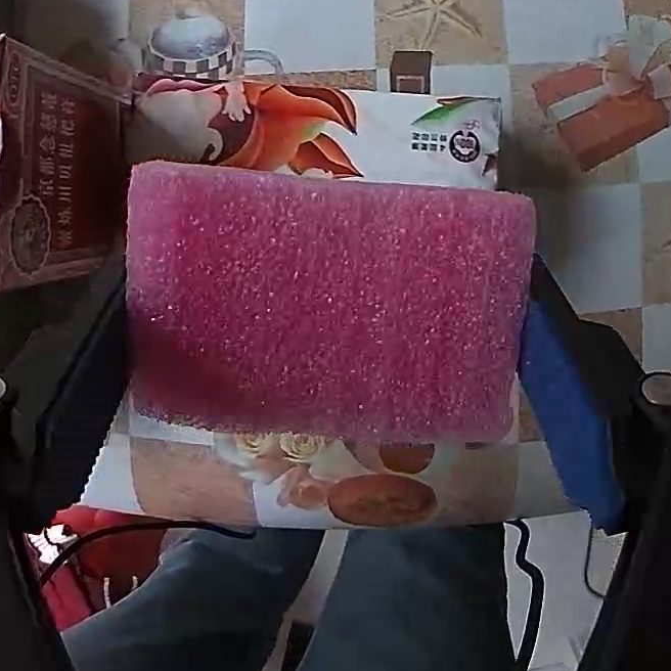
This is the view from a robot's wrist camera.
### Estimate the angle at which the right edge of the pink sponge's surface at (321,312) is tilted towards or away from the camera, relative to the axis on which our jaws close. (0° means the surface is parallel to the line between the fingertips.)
2° towards the camera

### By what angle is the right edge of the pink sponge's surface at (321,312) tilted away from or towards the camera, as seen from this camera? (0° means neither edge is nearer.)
2° towards the camera

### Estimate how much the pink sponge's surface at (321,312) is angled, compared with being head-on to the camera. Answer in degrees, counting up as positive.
-14

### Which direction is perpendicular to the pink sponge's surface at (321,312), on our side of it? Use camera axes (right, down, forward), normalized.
[-0.01, 0.27, -0.96]

